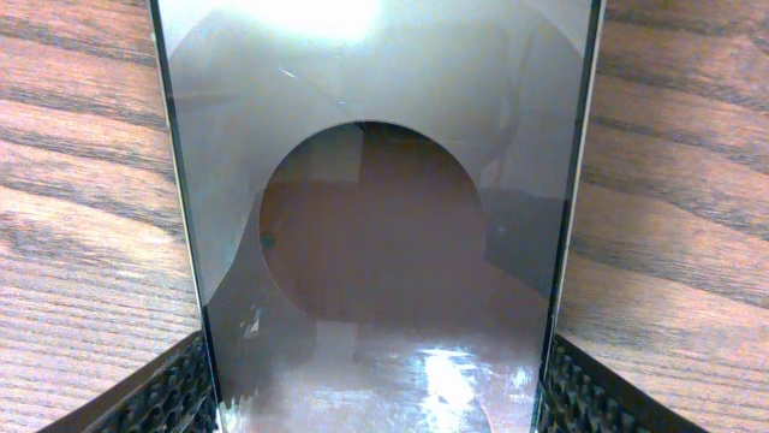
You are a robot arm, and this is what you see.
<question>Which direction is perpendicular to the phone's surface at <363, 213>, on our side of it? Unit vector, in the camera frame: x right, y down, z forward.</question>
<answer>x=-0.04, y=0.29, z=-0.96</answer>
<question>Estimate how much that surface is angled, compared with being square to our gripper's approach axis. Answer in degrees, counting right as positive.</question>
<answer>-2</answer>
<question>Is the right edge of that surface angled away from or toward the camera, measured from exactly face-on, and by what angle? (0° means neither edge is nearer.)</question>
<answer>toward by 6°</answer>
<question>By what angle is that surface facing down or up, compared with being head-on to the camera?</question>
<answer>down by 16°</answer>
